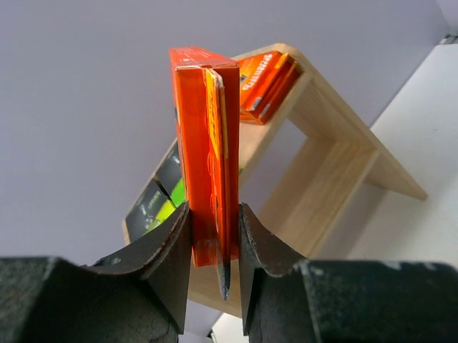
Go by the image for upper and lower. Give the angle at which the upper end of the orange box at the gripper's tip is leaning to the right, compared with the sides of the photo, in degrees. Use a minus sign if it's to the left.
-3
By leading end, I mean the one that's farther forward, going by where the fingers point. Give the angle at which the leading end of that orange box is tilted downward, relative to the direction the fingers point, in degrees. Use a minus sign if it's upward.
-65
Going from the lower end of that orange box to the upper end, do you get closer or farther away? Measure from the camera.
Closer
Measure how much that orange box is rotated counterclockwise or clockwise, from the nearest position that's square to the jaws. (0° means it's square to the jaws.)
CCW by 2°
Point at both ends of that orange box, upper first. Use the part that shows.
<202, 46> and <215, 264>
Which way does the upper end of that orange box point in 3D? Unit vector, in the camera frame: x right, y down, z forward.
(-0.02, -0.91, -0.42)
